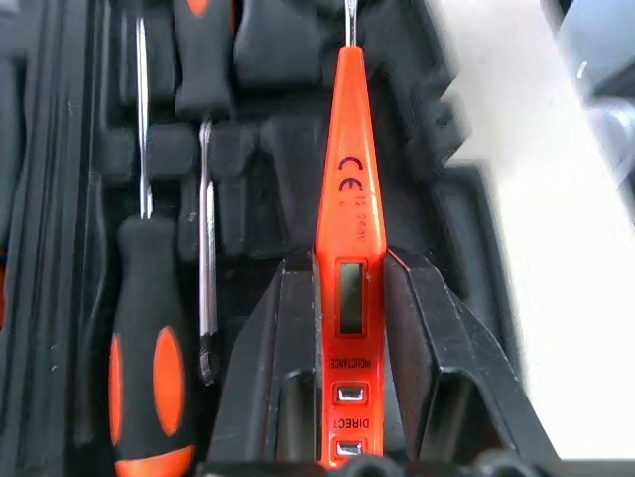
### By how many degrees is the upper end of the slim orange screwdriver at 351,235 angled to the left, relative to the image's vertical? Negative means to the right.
0

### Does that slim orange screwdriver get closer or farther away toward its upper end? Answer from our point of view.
farther away

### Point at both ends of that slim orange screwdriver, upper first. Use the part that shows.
350,0 and 352,467

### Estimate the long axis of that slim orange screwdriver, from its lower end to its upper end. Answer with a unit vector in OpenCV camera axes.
(0.01, -0.99, 0.13)

